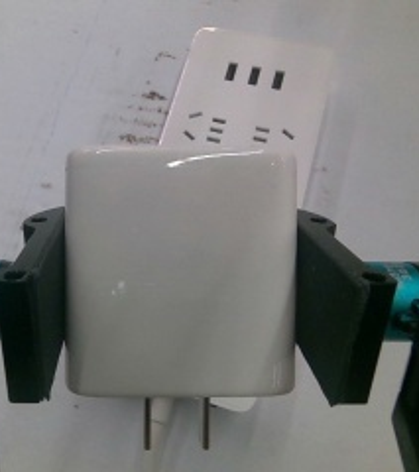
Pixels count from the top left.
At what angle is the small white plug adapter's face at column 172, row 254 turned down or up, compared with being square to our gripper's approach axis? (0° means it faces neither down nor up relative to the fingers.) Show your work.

Normal (right, down, forward): x=0.12, y=-0.02, z=-0.99
Fingers: x=-0.16, y=-0.30, z=0.94
Result: up by 19°

